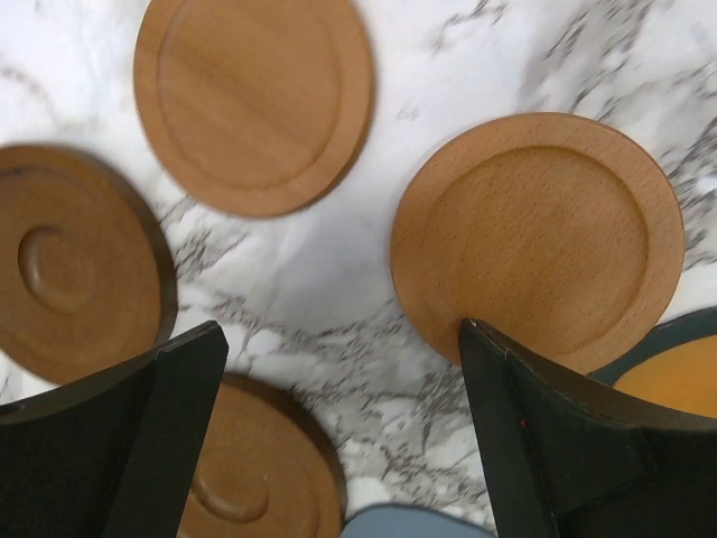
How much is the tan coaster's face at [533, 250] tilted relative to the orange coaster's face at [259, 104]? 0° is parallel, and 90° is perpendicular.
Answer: 0°
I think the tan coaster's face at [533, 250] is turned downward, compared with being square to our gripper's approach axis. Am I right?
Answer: No
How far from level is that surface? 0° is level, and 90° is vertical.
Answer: 1°
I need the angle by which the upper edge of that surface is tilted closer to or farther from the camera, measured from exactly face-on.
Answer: Closer by 11°
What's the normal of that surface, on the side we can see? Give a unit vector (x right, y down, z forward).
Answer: x=-0.24, y=0.24, z=-0.94
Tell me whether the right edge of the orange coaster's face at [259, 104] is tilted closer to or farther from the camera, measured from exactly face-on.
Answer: Closer
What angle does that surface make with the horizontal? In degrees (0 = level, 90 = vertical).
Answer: 0°
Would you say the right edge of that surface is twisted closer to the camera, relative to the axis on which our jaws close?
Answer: Yes
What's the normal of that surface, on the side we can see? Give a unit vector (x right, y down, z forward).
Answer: x=-0.25, y=0.24, z=-0.94
